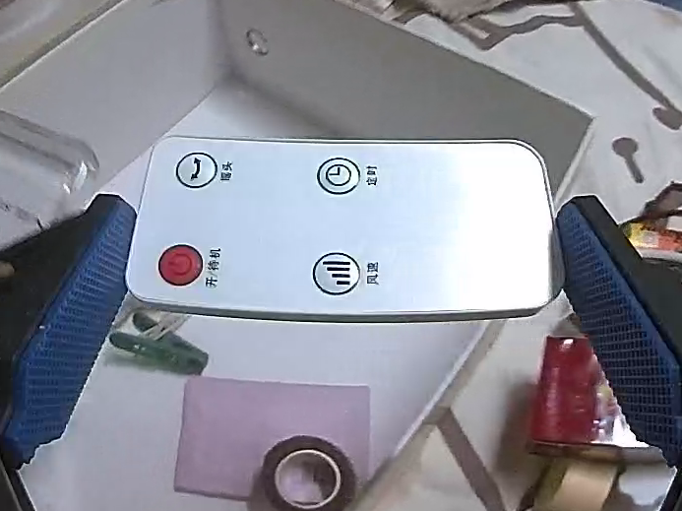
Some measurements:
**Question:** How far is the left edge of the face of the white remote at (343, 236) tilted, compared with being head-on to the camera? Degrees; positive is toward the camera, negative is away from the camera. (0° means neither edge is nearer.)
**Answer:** -1

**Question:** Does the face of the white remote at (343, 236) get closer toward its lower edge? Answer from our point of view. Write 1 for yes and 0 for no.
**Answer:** 1

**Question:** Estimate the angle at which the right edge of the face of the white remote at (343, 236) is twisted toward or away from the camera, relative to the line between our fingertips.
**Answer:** 0 deg

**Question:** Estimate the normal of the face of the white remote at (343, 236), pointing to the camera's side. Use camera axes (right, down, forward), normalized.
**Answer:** (-0.02, -0.29, -0.96)

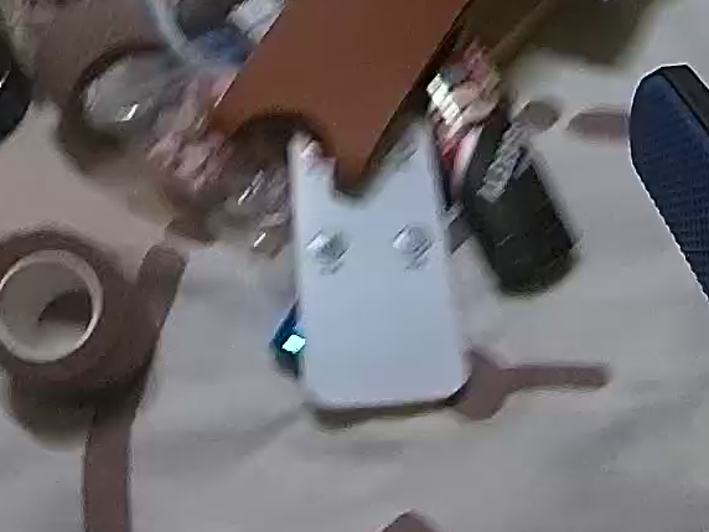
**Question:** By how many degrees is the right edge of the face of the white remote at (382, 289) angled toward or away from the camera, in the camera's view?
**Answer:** Away by 7 deg

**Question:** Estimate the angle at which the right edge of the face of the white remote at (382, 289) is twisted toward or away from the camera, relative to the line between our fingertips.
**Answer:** Away by 2 deg

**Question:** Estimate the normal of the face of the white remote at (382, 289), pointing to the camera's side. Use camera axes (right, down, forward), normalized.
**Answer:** (0.08, -0.37, -0.92)

